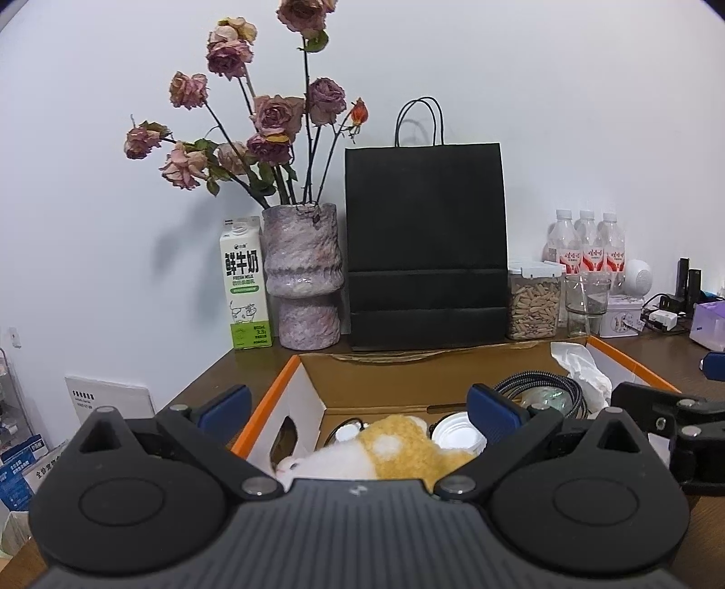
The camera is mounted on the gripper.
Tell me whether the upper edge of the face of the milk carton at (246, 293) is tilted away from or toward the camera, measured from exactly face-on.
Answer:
toward
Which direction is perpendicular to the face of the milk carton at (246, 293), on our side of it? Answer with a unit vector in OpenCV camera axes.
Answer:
(0.17, 0.16, -0.97)
